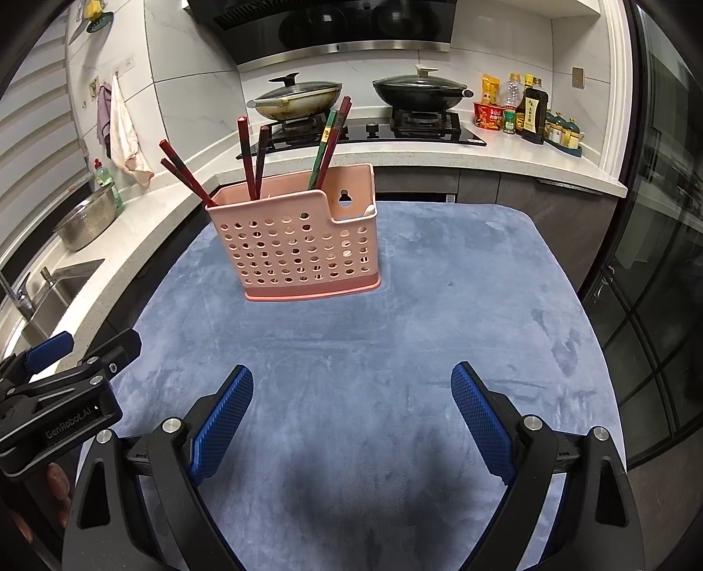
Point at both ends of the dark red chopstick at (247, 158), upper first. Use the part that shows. (241, 116) and (254, 200)
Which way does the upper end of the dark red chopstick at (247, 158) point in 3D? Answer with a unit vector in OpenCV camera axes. [0.16, -0.41, -0.90]
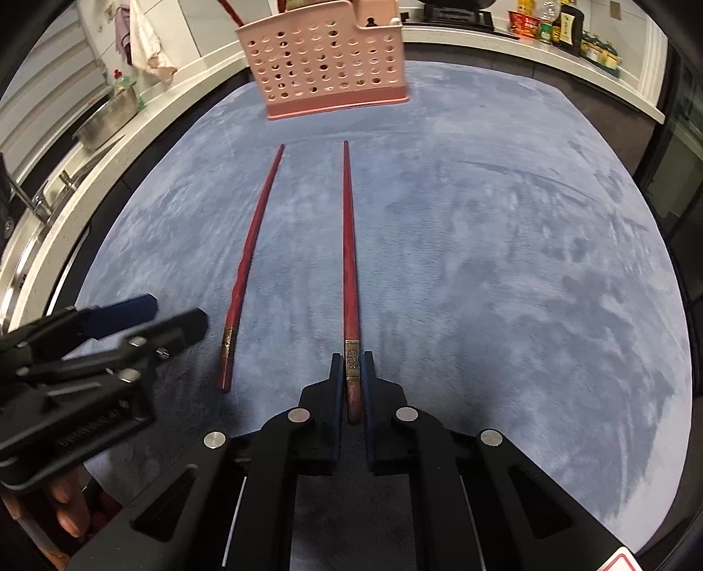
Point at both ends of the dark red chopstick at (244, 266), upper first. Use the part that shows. (282, 144) and (222, 391)
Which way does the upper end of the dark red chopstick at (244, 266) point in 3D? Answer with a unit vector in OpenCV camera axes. [0.01, -0.87, 0.49]
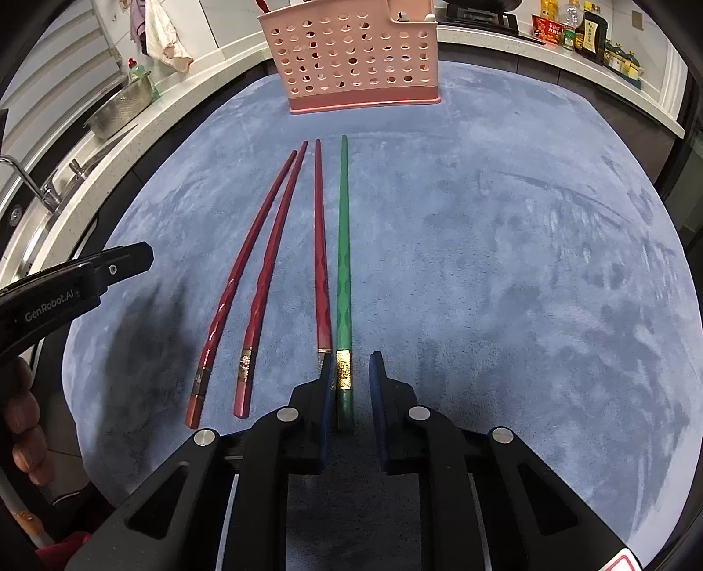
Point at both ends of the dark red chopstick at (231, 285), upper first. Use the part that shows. (295, 150) and (190, 428)
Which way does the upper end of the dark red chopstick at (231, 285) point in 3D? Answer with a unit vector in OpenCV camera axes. [0.18, -0.87, 0.45]
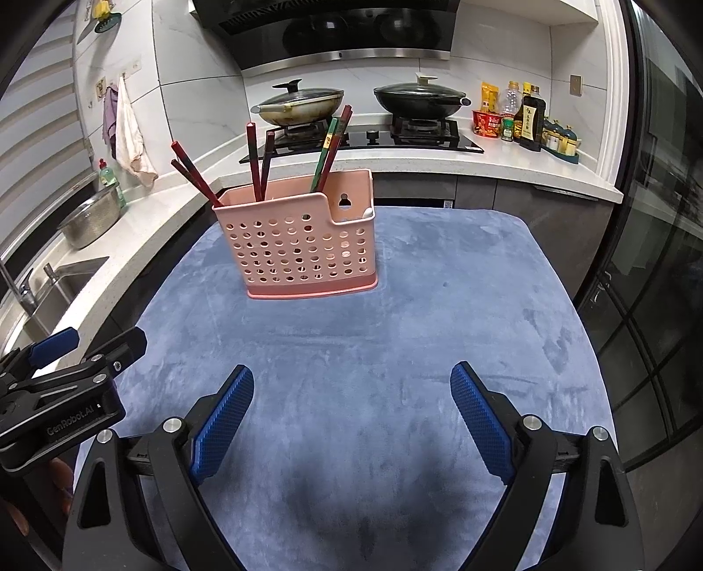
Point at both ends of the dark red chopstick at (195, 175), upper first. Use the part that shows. (172, 141) and (219, 208)
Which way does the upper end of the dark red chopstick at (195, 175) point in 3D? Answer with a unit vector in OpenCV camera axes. [-0.15, -0.45, -0.88]
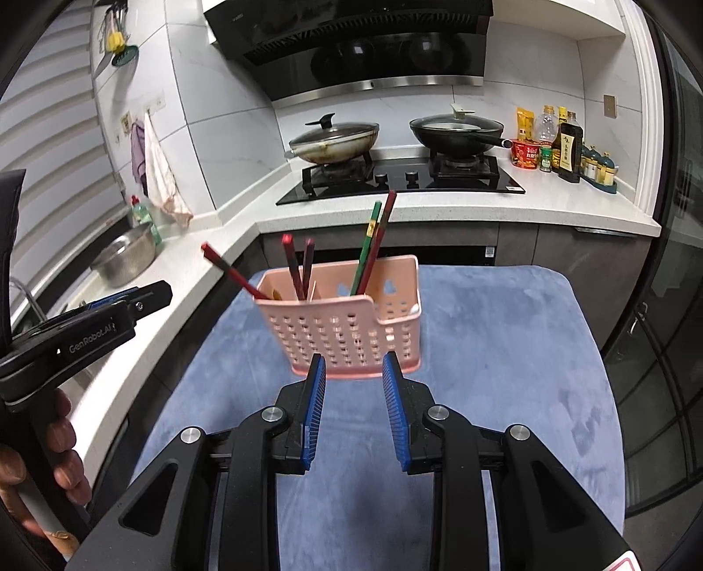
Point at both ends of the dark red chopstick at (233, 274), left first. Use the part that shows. (200, 246) and (267, 302)
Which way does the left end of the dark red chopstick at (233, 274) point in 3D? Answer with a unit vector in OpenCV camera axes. [-0.27, -0.46, -0.85]
